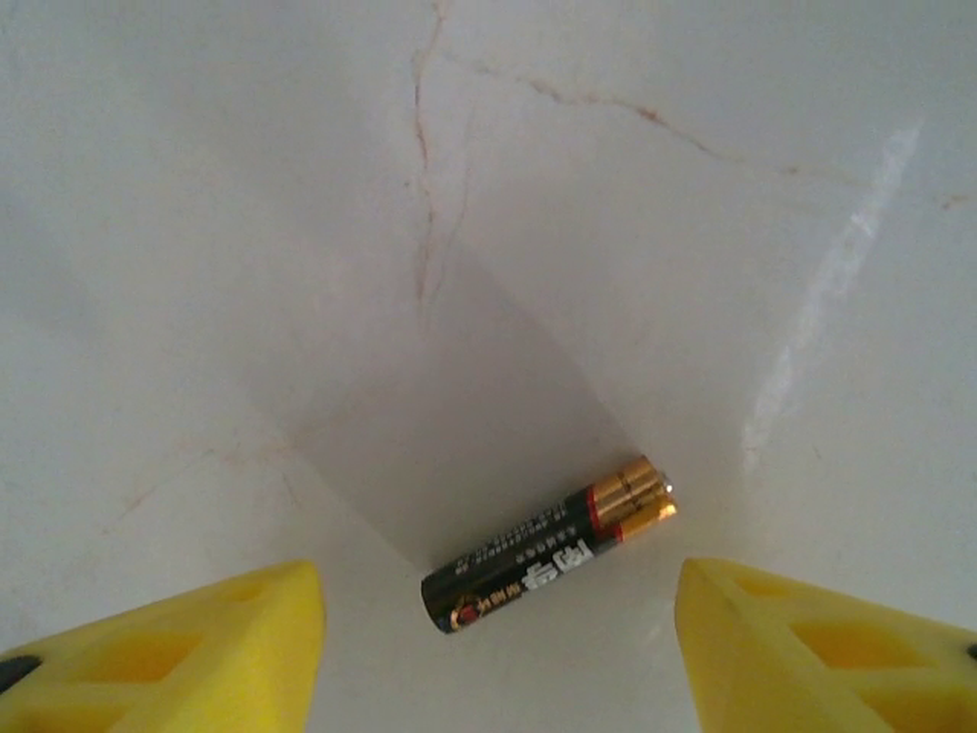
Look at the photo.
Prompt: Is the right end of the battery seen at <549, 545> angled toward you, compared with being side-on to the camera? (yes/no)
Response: Yes

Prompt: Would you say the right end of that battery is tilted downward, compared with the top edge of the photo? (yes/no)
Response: No

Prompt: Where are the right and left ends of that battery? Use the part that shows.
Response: <669, 481> and <426, 610>

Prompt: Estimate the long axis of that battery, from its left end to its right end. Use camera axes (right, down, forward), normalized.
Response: x=0.86, y=-0.50, z=-0.13

